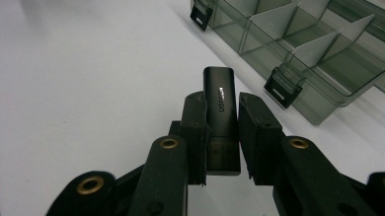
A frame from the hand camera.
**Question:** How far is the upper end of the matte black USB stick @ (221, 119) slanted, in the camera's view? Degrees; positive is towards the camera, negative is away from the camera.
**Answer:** -25

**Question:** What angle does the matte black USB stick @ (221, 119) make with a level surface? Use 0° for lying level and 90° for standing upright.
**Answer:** 8°.

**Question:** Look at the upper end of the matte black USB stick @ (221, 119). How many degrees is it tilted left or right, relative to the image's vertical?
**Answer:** 4° left.

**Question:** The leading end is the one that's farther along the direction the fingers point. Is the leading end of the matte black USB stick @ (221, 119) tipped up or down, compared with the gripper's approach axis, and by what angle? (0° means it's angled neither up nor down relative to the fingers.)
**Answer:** 42° up.

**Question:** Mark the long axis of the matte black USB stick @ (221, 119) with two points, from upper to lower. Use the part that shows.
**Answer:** (217, 66) and (224, 175)

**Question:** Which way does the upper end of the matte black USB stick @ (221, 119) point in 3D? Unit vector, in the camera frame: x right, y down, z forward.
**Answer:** [0.00, -0.89, 0.46]

